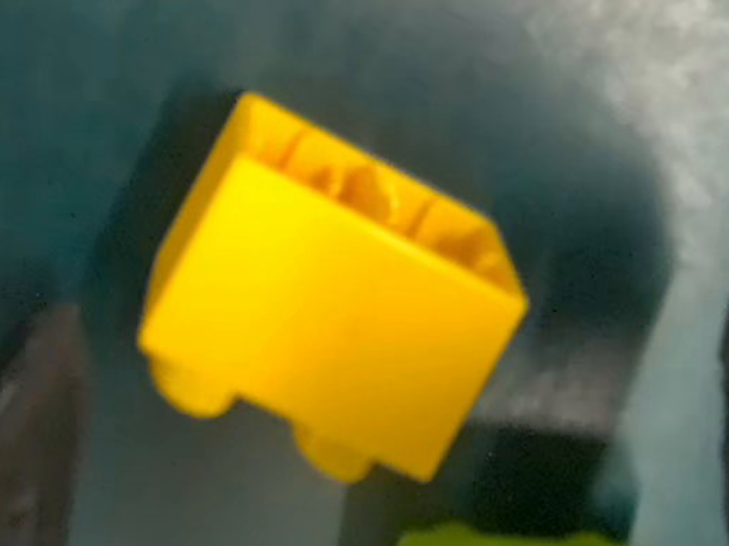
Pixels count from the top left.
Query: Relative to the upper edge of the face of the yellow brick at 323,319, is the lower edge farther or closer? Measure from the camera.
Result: Farther
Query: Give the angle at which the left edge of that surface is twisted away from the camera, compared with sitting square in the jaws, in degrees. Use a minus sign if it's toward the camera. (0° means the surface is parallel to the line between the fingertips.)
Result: -8
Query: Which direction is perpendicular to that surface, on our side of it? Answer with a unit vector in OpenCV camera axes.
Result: [0.08, 0.50, -0.86]
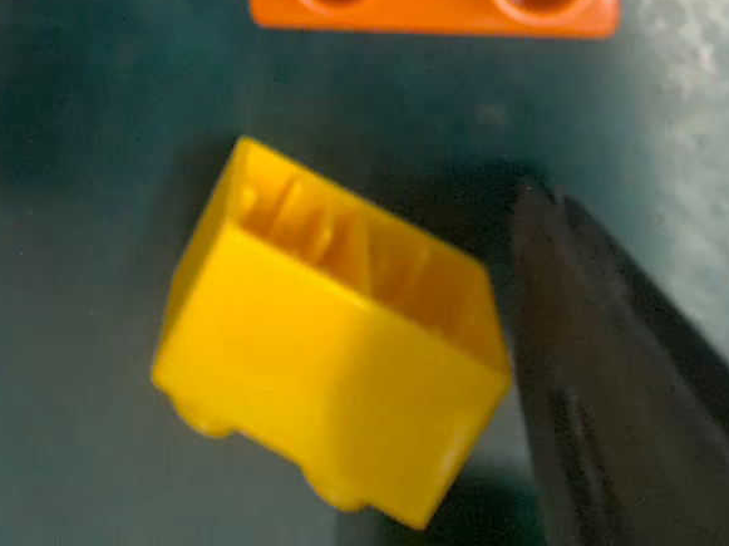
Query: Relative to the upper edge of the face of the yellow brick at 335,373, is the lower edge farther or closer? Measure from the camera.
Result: Farther
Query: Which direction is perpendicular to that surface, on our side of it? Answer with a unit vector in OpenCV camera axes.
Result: [0.01, 0.60, -0.80]
